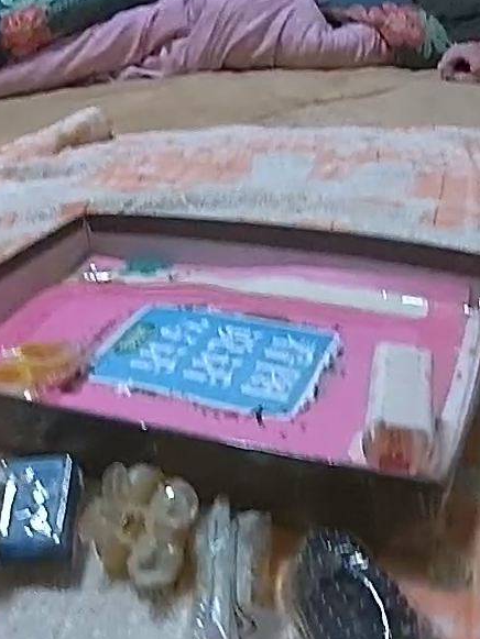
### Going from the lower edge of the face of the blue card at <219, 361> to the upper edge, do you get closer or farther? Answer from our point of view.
farther

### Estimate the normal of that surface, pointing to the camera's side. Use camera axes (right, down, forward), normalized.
(-0.04, -0.86, -0.50)

